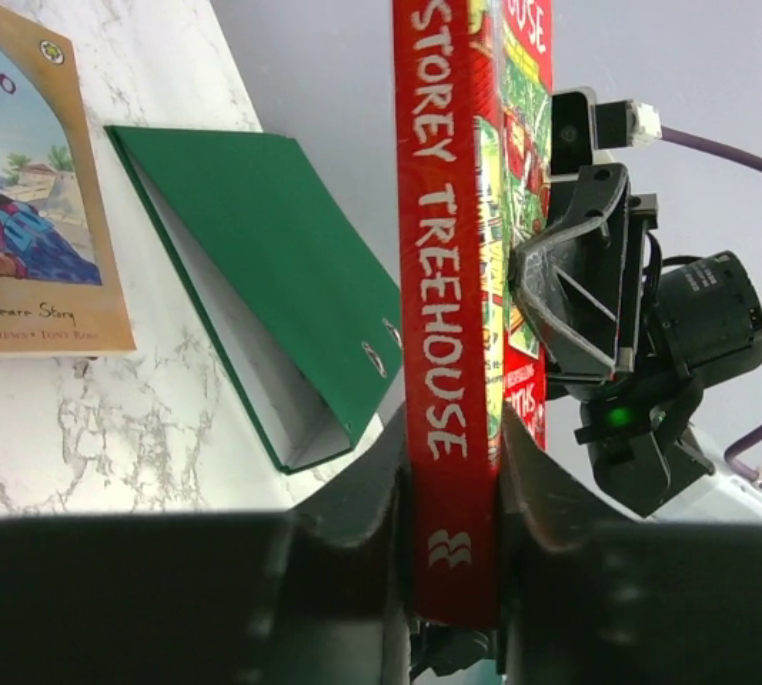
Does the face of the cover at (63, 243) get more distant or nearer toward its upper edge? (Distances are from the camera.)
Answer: More distant.
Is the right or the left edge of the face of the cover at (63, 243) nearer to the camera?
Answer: The left edge.
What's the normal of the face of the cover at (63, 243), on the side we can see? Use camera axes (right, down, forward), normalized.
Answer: (0.81, -0.31, -0.49)
